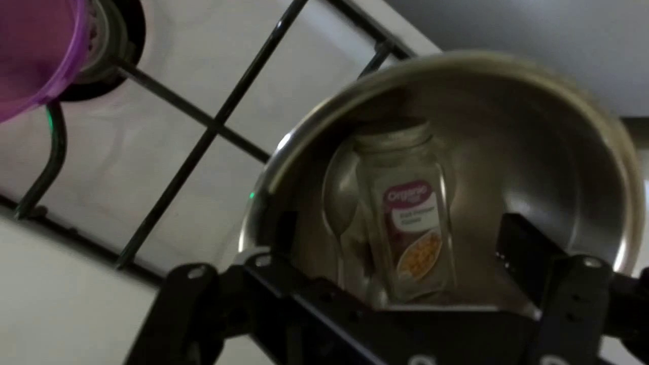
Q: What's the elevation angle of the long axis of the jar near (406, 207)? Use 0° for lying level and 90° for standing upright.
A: 1°
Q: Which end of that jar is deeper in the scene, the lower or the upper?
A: lower
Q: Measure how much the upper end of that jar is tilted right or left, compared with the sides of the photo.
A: 9° left
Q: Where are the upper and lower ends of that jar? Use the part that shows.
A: (391, 118) and (421, 300)
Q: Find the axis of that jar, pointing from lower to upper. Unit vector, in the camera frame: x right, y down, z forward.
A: (-0.20, -0.95, -0.22)
